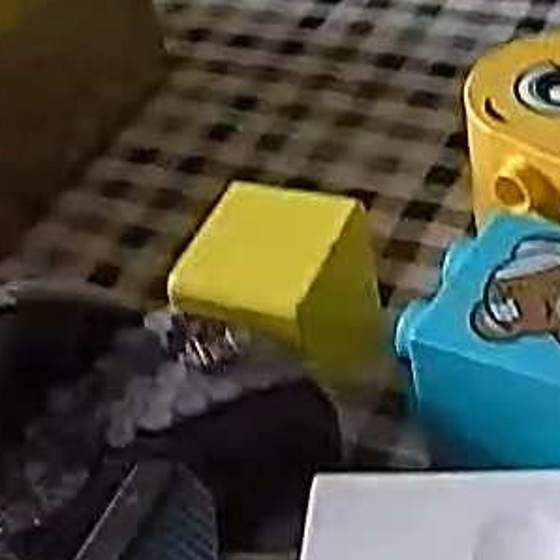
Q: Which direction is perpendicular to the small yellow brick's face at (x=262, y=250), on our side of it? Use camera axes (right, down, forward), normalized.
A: x=-0.20, y=-0.71, z=-0.68
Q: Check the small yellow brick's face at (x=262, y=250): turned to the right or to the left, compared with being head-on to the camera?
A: left
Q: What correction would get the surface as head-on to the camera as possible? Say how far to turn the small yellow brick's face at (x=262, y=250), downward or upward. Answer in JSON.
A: {"turn": "down", "degrees": 48}
